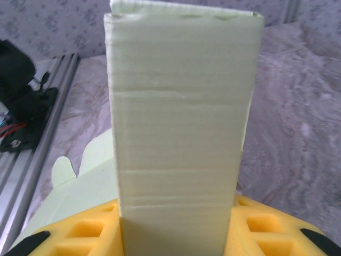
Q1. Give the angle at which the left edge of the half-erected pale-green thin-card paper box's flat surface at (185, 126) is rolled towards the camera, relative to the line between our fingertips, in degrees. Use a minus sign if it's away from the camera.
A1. 3

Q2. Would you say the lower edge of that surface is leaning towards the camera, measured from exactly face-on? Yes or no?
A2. No

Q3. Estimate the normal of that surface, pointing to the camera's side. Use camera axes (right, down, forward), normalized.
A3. x=0.06, y=0.36, z=-0.93

